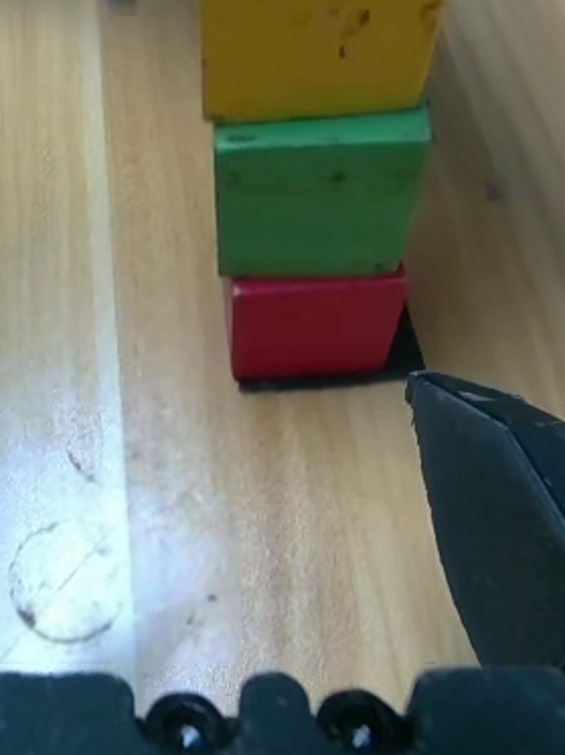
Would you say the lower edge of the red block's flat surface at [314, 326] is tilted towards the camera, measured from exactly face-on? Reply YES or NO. NO
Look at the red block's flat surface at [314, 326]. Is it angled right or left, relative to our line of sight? Right
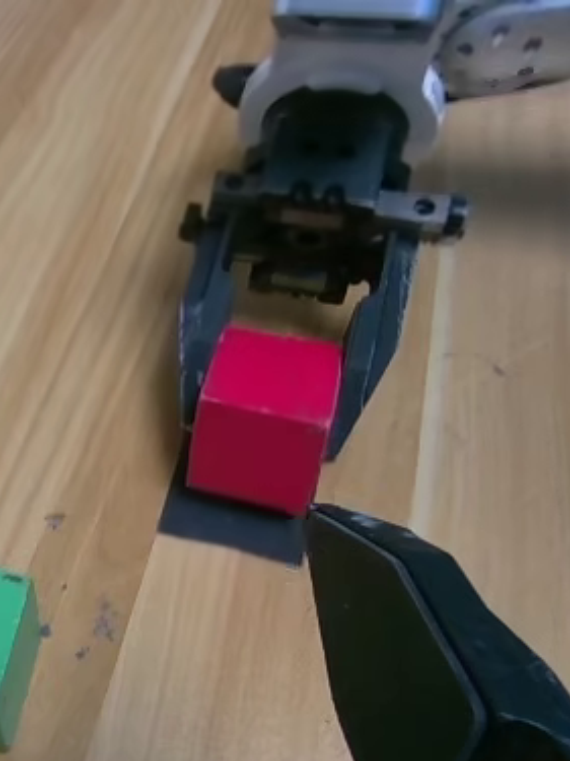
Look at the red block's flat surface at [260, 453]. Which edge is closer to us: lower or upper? Upper
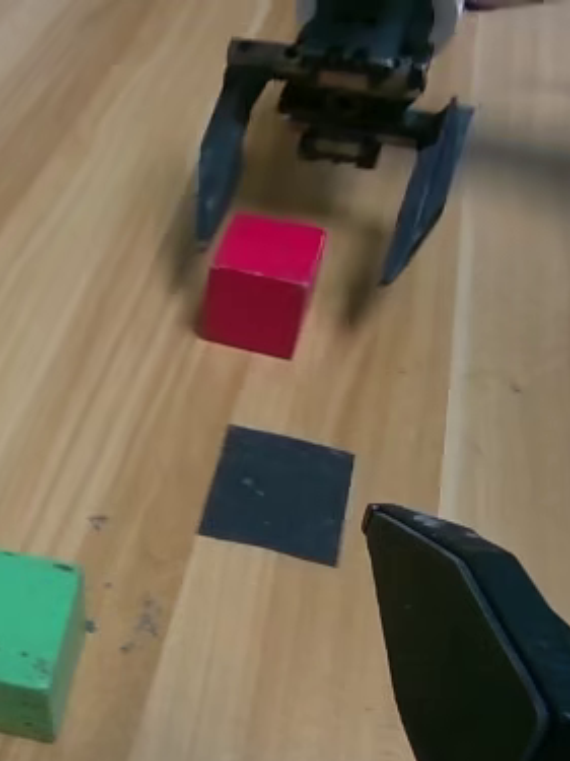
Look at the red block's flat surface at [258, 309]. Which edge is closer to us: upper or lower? Upper
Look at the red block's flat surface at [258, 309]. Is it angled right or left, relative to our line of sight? Left
